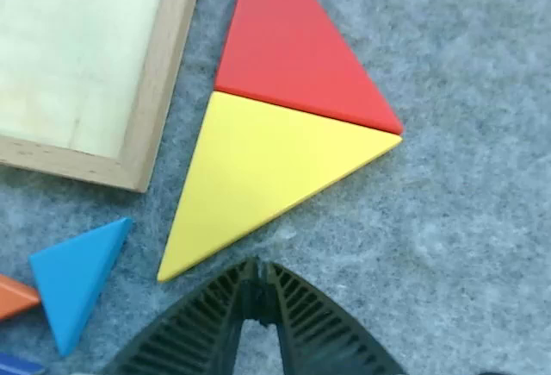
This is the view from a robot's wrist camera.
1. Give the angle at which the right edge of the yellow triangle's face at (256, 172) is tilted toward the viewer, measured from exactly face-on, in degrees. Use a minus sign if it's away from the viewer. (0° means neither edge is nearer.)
5
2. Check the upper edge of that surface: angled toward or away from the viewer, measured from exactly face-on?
away
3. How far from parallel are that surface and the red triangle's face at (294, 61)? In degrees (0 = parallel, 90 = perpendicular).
1 degree
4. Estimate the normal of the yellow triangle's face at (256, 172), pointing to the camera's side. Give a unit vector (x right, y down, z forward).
(-0.03, -0.17, -0.99)
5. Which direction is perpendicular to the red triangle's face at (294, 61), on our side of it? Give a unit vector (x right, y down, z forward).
(-0.02, -0.18, -0.98)
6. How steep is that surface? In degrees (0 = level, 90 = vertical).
1 degree
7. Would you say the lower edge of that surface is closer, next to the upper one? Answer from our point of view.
yep
